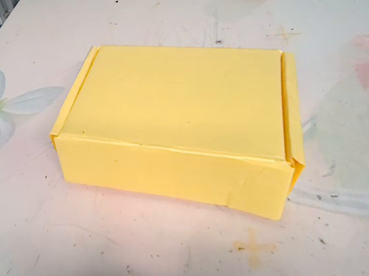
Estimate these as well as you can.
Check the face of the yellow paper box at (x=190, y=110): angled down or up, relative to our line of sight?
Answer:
Up
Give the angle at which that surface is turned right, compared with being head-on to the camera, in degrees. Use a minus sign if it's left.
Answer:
2
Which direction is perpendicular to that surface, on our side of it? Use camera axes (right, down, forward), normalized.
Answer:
x=0.01, y=-0.67, z=-0.74
